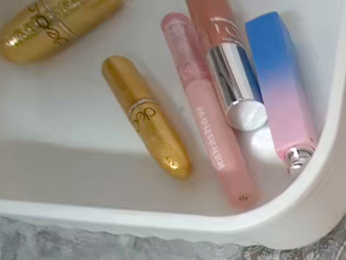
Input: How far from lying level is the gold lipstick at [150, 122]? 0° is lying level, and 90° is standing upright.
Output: 6 deg
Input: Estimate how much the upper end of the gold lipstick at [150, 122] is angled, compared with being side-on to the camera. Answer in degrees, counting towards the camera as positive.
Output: -38
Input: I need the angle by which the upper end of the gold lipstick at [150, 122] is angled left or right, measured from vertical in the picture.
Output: left by 31 deg
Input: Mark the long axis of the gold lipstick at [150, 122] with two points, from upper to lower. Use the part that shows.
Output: [110, 56] and [185, 179]
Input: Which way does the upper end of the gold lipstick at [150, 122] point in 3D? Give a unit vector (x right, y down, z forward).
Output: x=-0.38, y=-0.71, z=0.59
